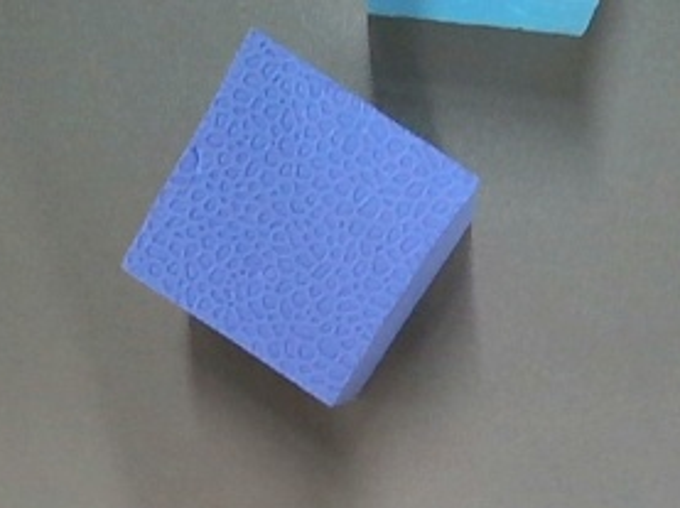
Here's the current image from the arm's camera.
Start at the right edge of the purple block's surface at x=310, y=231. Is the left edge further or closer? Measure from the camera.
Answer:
Further
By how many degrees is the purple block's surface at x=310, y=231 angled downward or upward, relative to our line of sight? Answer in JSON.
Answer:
{"direction": "up", "degrees": 8}
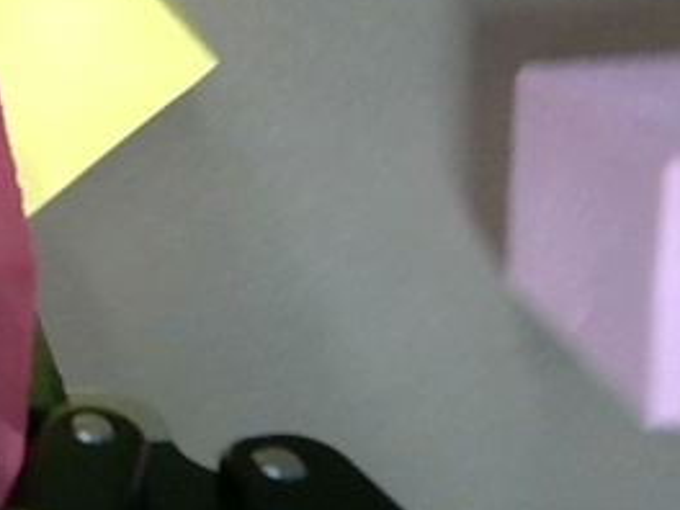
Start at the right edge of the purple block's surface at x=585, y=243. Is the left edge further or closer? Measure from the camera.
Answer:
Further
